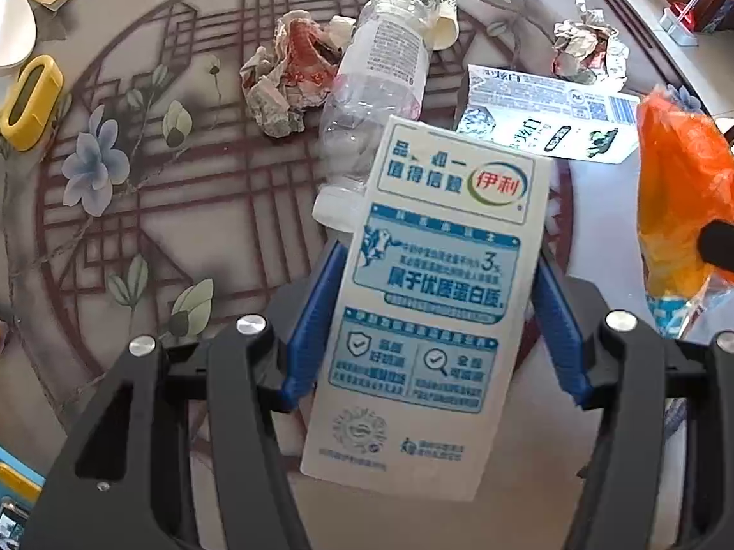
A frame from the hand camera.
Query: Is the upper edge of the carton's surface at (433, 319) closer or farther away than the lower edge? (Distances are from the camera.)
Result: Closer
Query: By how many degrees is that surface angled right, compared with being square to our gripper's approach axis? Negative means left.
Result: 7
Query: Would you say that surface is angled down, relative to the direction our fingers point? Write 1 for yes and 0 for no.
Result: 0
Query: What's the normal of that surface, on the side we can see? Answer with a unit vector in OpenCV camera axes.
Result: [-0.06, 0.07, -1.00]
